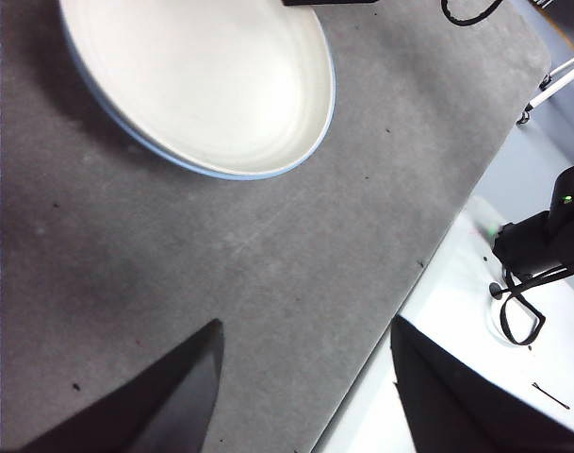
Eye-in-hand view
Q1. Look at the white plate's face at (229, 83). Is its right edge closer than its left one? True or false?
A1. false

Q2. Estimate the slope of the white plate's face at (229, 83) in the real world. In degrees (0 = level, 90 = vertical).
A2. 12 deg

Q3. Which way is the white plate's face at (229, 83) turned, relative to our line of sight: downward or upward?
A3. up

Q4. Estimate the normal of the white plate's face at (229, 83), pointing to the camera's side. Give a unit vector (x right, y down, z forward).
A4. x=0.48, y=-0.16, z=-0.86

